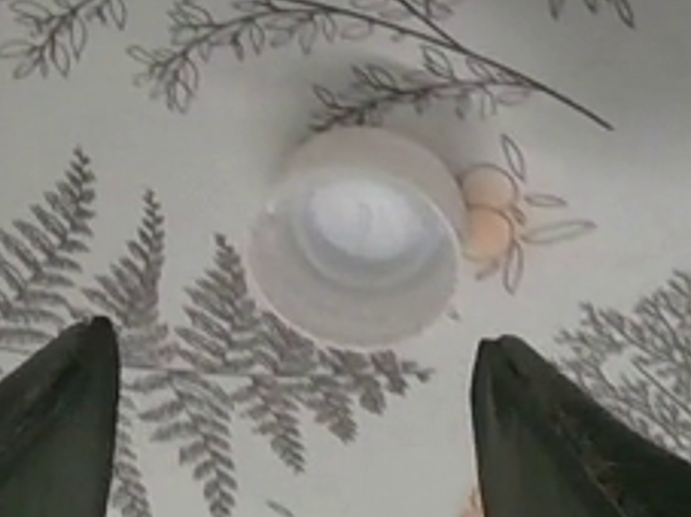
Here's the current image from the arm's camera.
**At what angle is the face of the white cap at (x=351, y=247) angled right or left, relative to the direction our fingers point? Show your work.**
Normal (right, down, forward): [-0.11, 0.46, -0.88]
Fingers: [-0.01, -0.79, 0.61]
Result: 8 degrees left

